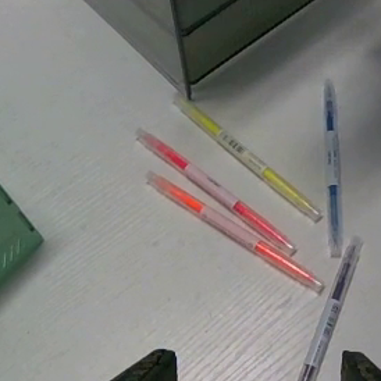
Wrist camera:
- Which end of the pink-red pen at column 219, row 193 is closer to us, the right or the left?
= Right.
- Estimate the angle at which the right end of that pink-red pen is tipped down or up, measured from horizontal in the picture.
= 38 deg down.
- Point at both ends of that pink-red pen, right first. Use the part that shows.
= column 295, row 251 and column 138, row 131
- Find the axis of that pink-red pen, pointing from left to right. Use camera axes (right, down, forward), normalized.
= x=0.71, y=0.55, z=-0.44
